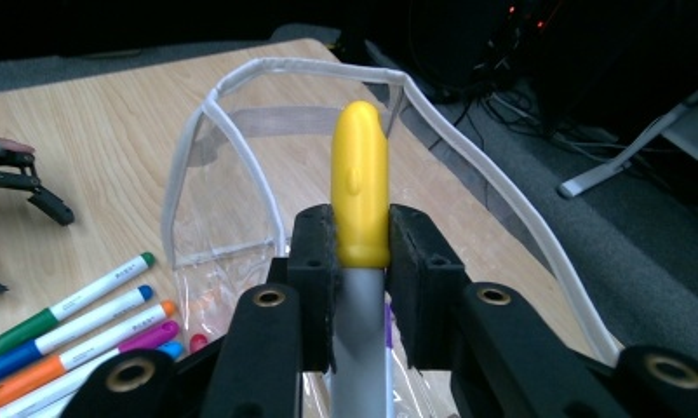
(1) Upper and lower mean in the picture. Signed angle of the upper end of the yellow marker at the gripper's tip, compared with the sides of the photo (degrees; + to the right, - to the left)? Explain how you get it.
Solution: Ends: upper (361, 101); lower (361, 267)
Result: 0
